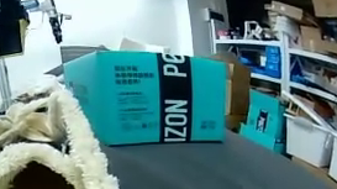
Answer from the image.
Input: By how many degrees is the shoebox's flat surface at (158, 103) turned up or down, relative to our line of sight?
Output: down by 7 deg
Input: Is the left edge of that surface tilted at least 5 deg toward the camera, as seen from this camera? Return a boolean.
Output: true
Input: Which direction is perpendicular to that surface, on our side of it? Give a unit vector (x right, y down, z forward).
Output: x=0.48, y=0.09, z=-0.87
